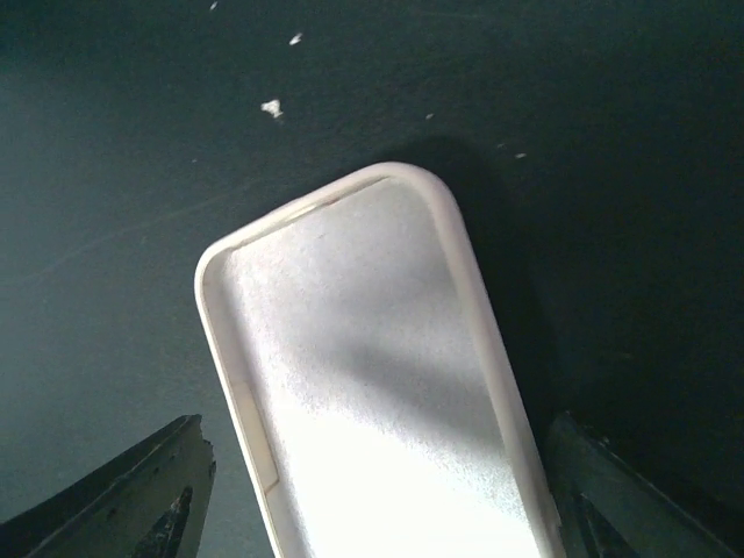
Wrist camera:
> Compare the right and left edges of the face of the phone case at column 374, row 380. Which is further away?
Left.
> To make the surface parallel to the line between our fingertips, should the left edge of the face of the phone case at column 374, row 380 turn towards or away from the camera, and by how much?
Turn it 28 degrees towards the camera.
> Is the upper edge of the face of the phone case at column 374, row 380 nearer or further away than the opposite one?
Nearer.
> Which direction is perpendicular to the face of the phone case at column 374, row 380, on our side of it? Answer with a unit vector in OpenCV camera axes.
[-0.48, 0.10, -0.87]
